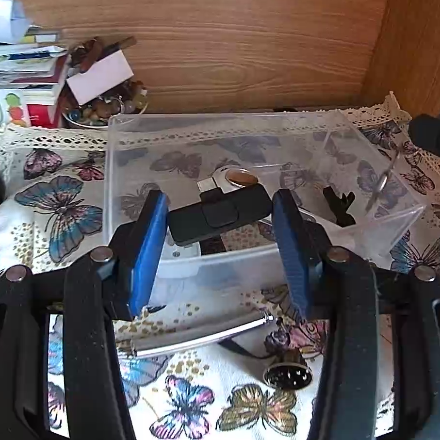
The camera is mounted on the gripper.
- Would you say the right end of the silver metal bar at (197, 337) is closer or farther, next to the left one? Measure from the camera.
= farther
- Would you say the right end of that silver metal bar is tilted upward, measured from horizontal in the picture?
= yes
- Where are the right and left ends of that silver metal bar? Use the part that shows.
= (273, 315) and (119, 351)
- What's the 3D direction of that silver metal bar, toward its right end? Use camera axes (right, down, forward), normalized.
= [0.94, -0.19, 0.30]
